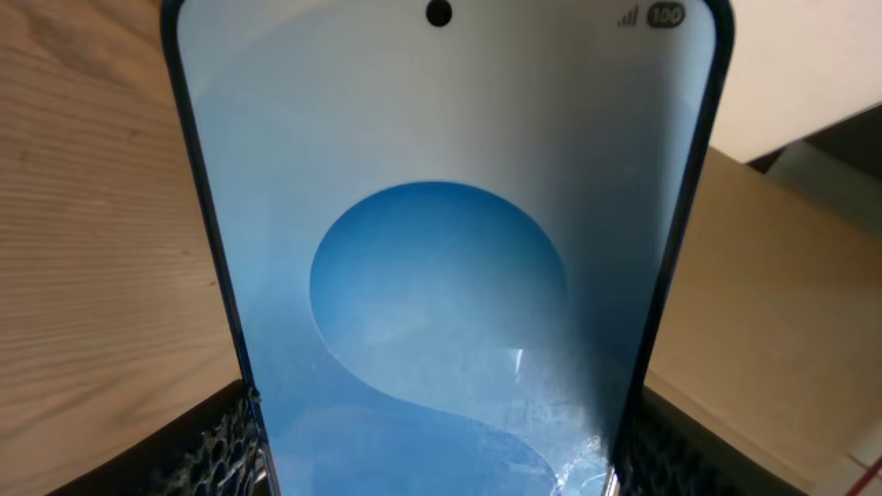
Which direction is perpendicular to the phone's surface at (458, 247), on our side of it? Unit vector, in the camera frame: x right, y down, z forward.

x=-0.06, y=0.42, z=-0.91

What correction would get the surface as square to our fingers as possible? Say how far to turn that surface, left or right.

turn it 3° right

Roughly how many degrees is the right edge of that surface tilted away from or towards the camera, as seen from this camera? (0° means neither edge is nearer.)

2° towards the camera

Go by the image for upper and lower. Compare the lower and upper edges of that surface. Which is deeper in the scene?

the lower edge

